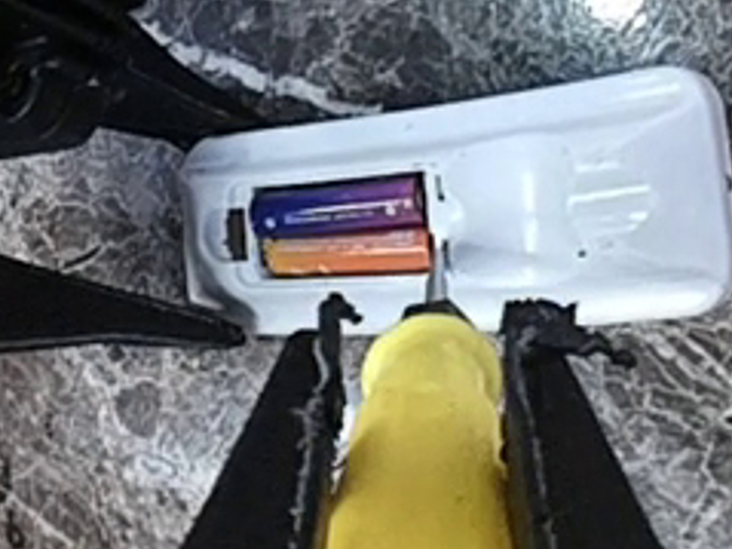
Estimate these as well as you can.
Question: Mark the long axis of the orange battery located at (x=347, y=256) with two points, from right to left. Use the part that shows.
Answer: (x=431, y=249) and (x=262, y=261)

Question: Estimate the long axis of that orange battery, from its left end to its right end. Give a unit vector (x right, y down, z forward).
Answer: x=0.82, y=-0.06, z=-0.56

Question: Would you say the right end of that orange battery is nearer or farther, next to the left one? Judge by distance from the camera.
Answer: nearer

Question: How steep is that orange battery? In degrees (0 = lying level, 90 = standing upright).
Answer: 2°

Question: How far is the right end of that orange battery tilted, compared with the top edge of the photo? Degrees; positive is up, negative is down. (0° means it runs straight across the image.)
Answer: 4

